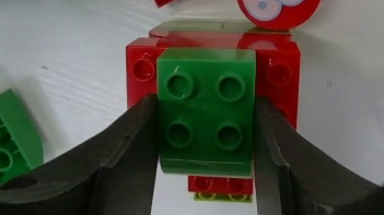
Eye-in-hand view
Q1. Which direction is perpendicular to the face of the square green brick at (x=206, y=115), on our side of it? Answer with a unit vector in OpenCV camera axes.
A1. [-0.13, 0.25, -0.96]

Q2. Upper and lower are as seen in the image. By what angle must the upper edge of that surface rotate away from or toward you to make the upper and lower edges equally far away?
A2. turn it 15 degrees away from me

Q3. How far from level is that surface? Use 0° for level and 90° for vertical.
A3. 5 degrees

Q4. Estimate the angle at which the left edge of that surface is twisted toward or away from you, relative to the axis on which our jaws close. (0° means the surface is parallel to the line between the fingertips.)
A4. 3 degrees away

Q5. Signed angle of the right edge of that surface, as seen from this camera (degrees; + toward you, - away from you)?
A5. 6

